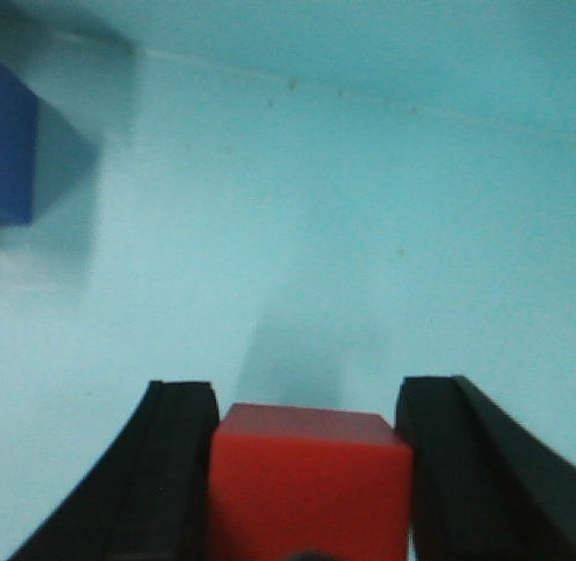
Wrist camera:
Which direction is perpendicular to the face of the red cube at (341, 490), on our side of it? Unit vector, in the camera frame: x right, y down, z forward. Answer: (0.06, 0.03, -1.00)
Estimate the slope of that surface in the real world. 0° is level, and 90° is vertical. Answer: 7 degrees
